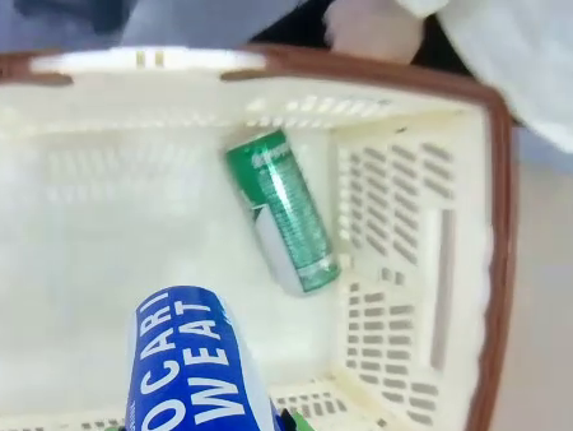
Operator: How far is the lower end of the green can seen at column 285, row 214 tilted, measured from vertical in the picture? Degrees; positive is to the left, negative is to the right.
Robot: -22
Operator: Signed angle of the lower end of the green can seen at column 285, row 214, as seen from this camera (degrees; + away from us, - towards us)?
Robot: 10
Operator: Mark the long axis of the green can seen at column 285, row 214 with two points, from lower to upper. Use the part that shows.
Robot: column 315, row 291 and column 253, row 138
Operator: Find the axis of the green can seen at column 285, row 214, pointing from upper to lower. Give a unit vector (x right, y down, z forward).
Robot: (0.37, 0.91, 0.17)
